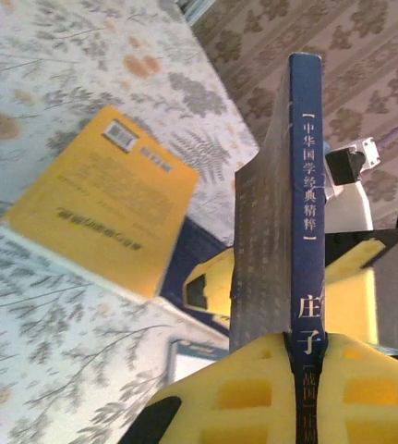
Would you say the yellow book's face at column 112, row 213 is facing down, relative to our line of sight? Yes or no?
No
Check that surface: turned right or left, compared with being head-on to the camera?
Right
